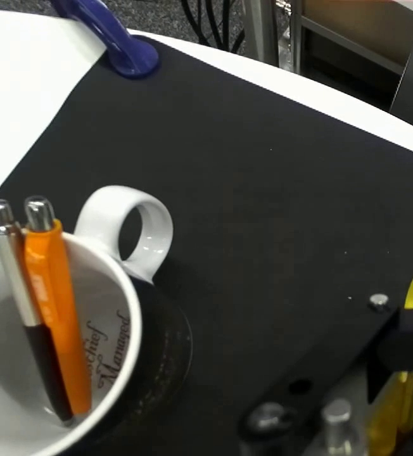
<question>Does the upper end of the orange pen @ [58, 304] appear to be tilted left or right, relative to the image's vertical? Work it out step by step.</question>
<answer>Ends: upper [31, 196]; lower [84, 412]
Result: left</answer>
